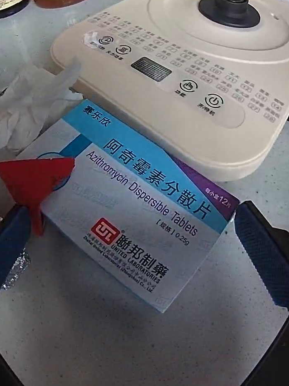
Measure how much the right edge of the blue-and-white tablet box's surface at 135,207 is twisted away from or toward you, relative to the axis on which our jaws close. toward me by 1°
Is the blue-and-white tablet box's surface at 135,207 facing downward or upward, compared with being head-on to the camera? upward
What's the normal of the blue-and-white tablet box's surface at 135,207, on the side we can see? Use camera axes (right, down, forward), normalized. (0.03, -0.35, -0.93)
